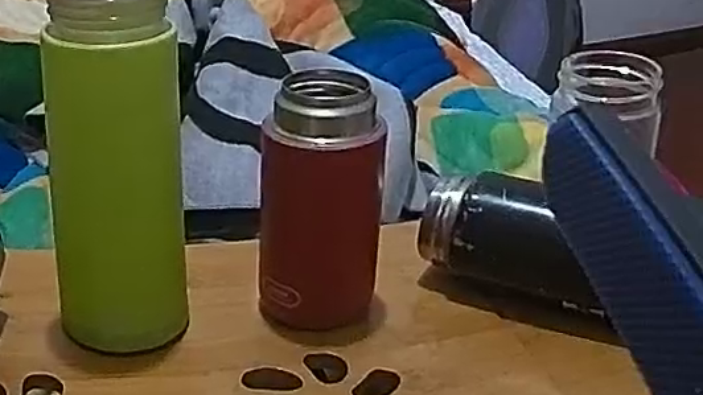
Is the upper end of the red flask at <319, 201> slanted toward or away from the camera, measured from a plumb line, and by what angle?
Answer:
4° away
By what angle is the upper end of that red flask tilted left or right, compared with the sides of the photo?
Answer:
5° right
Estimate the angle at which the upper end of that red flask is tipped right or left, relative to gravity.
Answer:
1° right
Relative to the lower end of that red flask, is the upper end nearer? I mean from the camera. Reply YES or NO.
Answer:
YES
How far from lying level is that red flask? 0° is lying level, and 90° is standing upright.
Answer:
86°
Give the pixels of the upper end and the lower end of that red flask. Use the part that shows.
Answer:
<328, 67> and <307, 334>
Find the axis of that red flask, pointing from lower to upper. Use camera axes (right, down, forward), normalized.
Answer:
[0.07, -0.92, -0.39]
